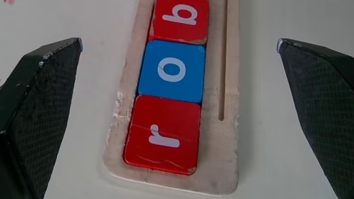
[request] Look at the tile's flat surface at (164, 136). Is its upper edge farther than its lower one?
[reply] Yes
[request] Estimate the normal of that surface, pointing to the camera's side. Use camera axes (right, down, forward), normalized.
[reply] [0.09, -0.31, -0.95]
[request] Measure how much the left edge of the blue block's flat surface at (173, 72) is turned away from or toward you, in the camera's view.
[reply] Toward by 5 degrees
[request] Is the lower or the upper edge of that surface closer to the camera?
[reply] Lower
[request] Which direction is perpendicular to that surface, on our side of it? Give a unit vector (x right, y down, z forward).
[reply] [0.09, -0.31, -0.95]
